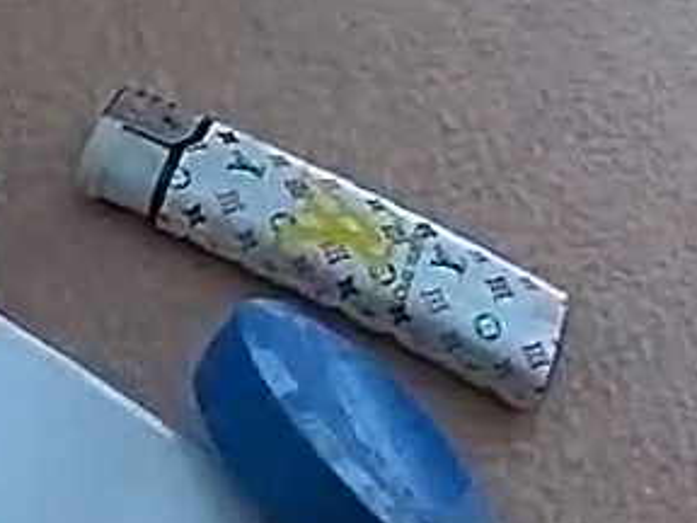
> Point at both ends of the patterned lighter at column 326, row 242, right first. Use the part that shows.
column 557, row 365 and column 86, row 134
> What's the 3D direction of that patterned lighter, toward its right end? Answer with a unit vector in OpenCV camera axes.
(0.92, 0.39, -0.04)
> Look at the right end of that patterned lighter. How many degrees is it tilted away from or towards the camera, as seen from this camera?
4 deg towards.
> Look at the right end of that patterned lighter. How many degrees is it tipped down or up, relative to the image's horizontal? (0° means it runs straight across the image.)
26 deg down.
